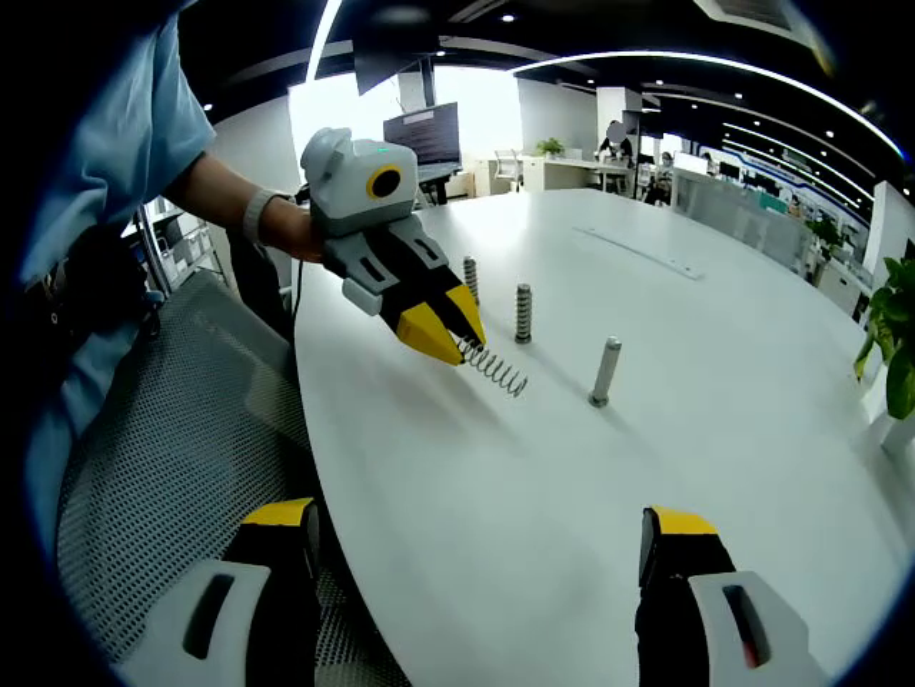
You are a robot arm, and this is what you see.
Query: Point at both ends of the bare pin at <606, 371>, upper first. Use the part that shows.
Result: <615, 337> and <596, 406>
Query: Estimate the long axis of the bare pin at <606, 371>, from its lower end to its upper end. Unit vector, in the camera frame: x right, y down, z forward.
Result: [-0.10, -0.80, -0.58]
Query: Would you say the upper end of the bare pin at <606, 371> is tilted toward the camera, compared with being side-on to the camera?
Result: Yes
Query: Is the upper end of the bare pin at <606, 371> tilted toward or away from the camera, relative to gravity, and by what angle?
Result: 1 degree away from the camera
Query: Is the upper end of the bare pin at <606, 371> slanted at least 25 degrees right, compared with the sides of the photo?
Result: No
